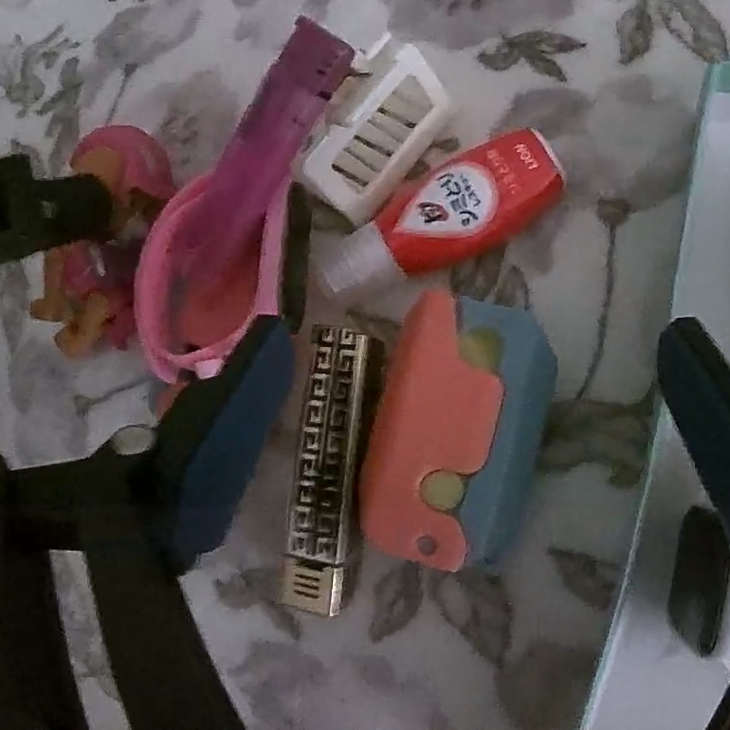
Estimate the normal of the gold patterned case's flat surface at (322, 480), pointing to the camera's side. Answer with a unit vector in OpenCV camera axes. [-0.27, -0.12, -0.95]
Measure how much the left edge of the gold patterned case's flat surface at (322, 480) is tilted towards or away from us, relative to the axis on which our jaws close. Away by 6°.
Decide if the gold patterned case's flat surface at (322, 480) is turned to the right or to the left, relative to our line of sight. Left.
